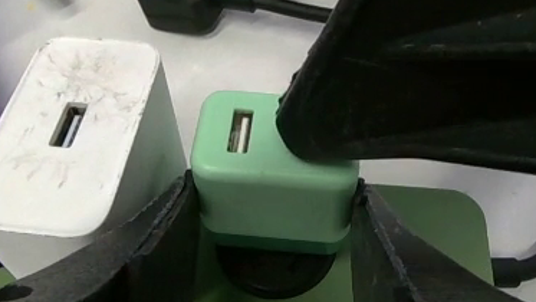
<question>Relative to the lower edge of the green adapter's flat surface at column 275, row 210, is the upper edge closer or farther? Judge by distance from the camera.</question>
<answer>Closer.</answer>
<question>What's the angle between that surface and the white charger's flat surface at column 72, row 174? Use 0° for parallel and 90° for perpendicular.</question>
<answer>82 deg.</answer>
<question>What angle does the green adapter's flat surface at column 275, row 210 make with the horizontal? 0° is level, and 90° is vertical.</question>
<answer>81 deg.</answer>
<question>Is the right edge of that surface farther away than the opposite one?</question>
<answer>Nope.</answer>
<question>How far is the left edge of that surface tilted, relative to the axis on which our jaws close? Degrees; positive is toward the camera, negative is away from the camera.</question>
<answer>-3</answer>
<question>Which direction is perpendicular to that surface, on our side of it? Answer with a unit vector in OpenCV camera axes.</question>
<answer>(-0.10, 0.74, -0.67)</answer>
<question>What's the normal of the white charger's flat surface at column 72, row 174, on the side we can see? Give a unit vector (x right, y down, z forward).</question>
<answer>(-0.01, -0.57, -0.82)</answer>
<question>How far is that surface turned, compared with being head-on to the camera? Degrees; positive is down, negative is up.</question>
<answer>-34</answer>
